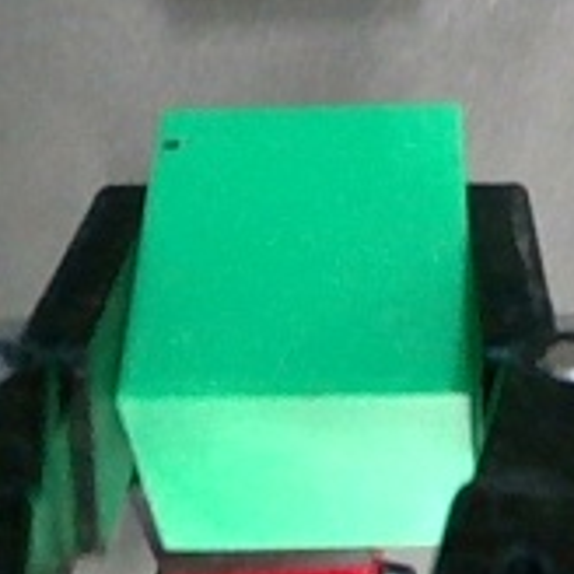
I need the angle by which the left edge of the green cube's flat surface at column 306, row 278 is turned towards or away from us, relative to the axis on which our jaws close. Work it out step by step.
Normal (right, down, forward): x=-0.08, y=-0.55, z=-0.83
Line between the fingertips: x=1.00, y=0.00, z=-0.09
Result: 0°
